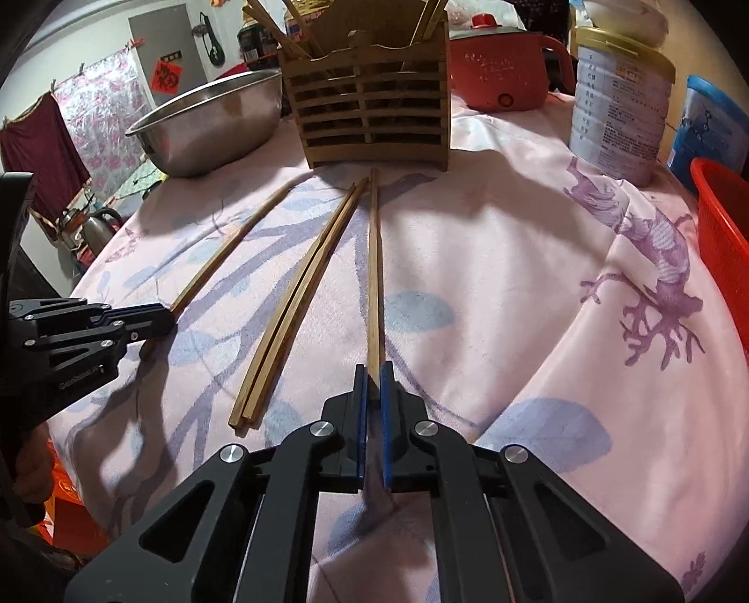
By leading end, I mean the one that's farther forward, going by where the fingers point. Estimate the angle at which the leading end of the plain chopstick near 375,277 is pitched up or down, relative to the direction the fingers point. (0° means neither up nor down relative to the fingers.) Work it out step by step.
Ends: upper 374,170; lower 375,385
Axis, lower to upper (right, down, forward): x=0.00, y=-0.80, z=0.60
Fingers: x=0.00, y=-0.26, z=0.97
Result: 38 deg up
